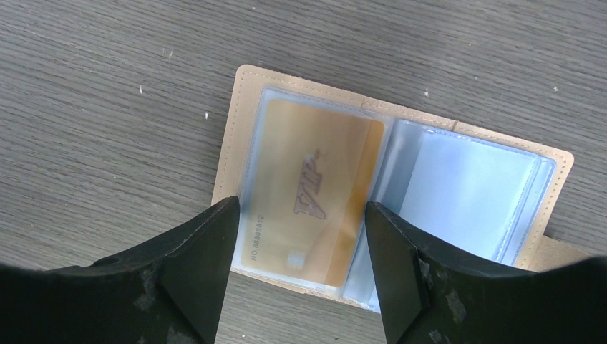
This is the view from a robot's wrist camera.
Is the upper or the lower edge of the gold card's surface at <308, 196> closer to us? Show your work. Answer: Normal (right, down, forward): x=-0.08, y=0.19, z=-0.98
Result: upper
